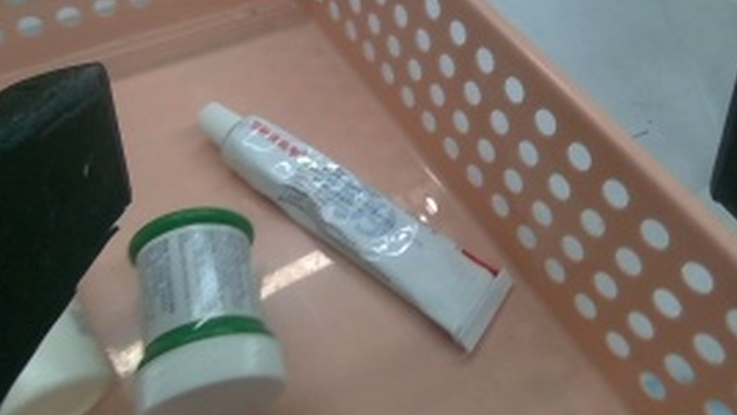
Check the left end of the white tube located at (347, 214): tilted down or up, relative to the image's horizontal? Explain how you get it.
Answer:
Ends: left (203, 109); right (494, 320)
Result: Up
